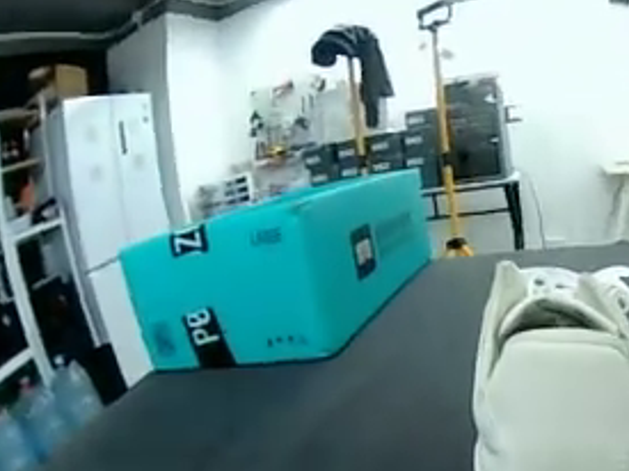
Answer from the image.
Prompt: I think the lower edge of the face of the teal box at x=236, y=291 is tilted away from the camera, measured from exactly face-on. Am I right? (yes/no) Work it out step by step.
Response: Normal (right, down, forward): (-0.45, 0.22, -0.87)
Result: yes

